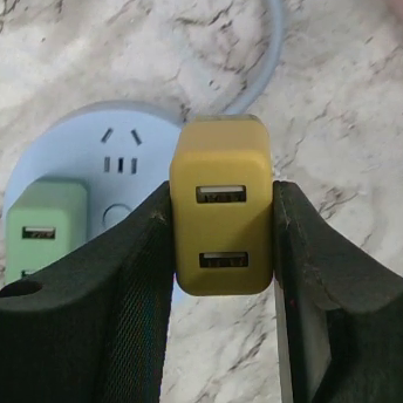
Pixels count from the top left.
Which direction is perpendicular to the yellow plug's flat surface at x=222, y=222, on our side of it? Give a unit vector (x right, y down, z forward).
[-0.10, 0.31, -0.95]

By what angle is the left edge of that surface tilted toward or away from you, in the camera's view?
away by 4°

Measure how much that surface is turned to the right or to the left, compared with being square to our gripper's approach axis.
left by 1°

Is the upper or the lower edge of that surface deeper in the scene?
lower

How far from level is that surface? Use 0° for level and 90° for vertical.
9°

